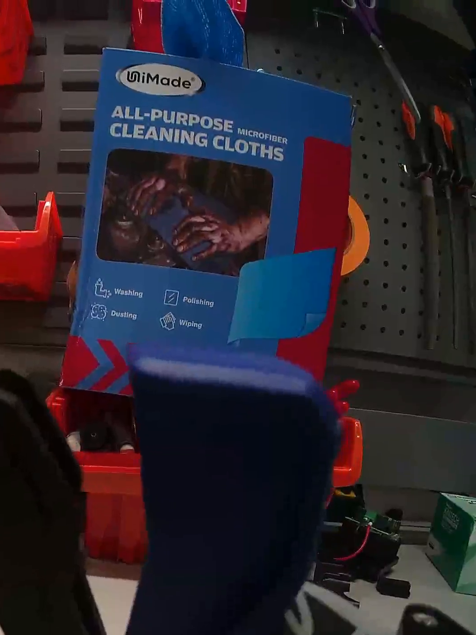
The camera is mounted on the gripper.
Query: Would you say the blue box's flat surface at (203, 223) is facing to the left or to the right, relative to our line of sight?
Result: to the right
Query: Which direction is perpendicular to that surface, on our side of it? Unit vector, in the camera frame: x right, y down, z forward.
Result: (0.33, -0.05, -0.94)
